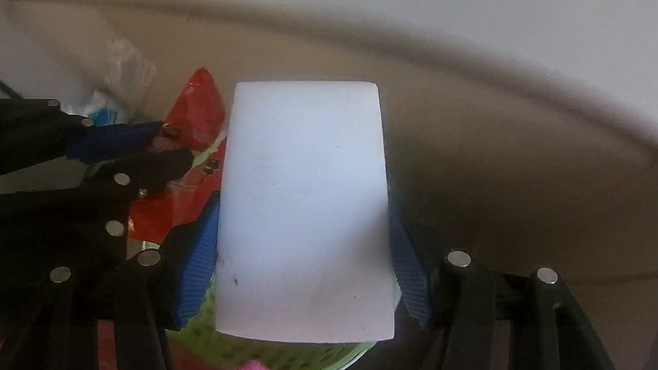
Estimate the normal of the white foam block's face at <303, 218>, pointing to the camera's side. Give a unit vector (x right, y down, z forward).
(0.01, -0.29, -0.96)
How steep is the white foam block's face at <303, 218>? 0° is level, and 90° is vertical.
8°
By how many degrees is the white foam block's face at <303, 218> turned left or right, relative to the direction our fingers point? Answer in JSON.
{"direction": "left", "degrees": 5}
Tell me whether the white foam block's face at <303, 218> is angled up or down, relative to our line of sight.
up
